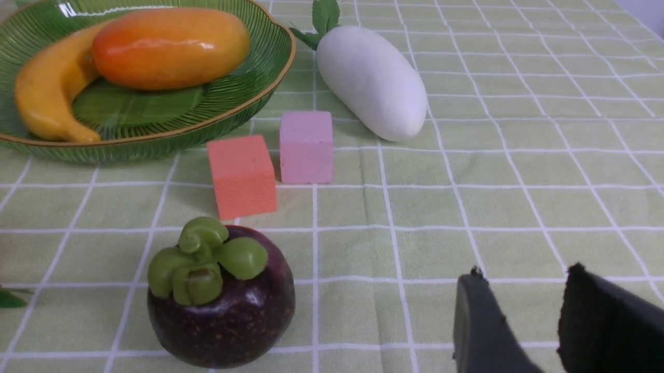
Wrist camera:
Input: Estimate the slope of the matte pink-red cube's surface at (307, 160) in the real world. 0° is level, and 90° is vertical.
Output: 89°.
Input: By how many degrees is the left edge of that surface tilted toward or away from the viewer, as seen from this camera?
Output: Toward by 1°.
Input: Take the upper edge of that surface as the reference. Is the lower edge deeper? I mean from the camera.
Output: Yes.
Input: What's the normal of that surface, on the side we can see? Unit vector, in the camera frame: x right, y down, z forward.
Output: (0.06, 0.67, -0.74)
